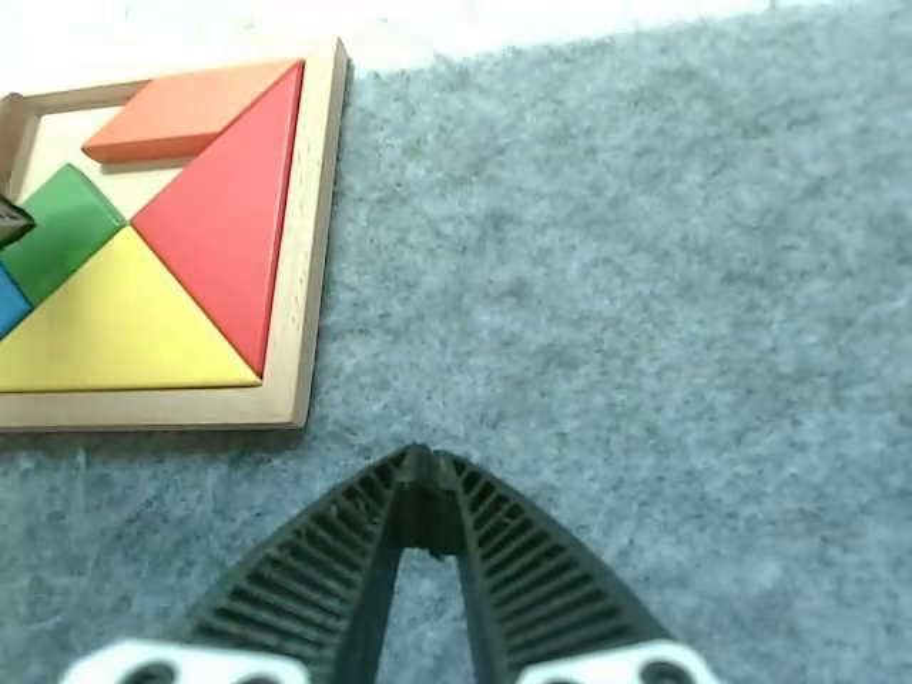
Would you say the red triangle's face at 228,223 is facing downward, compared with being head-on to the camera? No.
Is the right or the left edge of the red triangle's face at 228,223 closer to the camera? Right.
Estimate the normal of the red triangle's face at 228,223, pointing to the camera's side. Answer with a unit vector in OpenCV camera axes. x=-0.22, y=-0.30, z=-0.93
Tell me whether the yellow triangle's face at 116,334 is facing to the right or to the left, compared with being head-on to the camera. Left.
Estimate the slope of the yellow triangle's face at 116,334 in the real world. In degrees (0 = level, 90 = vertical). 1°.
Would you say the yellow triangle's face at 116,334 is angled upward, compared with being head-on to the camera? Yes.
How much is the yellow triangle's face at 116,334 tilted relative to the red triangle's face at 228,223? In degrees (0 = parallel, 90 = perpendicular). 0°.
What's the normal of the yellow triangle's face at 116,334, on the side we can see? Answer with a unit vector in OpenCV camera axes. x=-0.22, y=-0.30, z=-0.93
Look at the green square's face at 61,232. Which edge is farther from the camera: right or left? Left.
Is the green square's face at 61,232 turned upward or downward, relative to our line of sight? Up.
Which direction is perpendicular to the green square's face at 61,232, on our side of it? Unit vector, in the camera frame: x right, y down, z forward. x=-0.22, y=-0.30, z=-0.93
